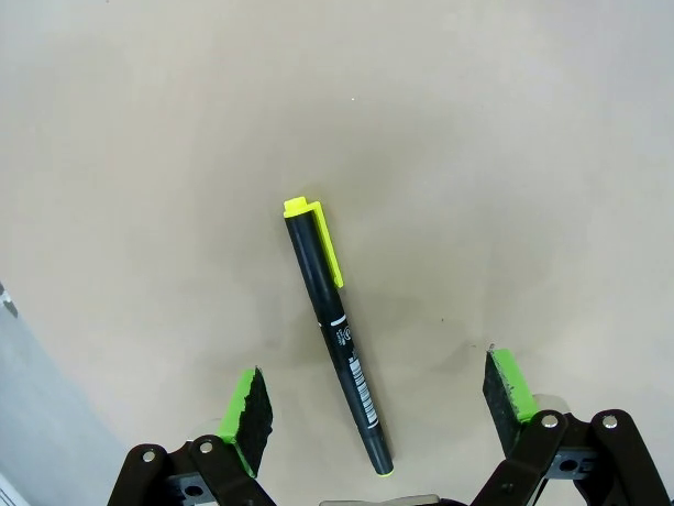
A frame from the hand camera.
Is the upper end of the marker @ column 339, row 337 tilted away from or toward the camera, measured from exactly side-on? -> Toward the camera.
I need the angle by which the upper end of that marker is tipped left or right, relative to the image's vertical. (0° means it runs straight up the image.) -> Left by 17°.
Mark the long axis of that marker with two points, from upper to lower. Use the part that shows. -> column 297, row 198 and column 384, row 476
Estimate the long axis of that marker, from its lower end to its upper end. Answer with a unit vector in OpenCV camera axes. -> (-0.26, -0.94, -0.21)
